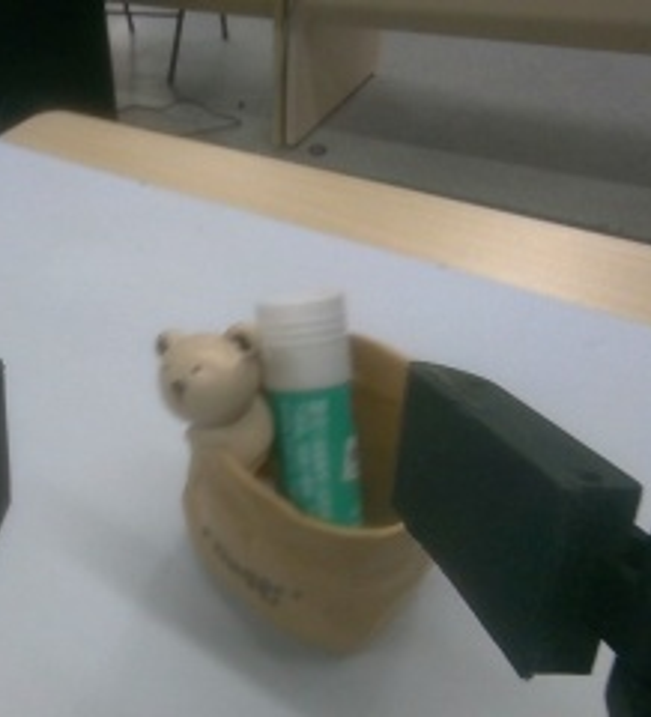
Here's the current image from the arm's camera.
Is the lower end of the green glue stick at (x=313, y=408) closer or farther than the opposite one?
Farther
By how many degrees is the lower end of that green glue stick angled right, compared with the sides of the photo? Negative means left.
5
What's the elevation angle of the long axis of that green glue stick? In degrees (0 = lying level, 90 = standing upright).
54 degrees
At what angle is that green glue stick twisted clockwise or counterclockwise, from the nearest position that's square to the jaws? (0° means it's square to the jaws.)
Counterclockwise by 8 degrees
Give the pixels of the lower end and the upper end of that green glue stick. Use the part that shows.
(x=324, y=525) and (x=302, y=295)
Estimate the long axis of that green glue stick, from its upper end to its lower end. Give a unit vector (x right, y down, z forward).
x=0.09, y=0.98, z=0.16
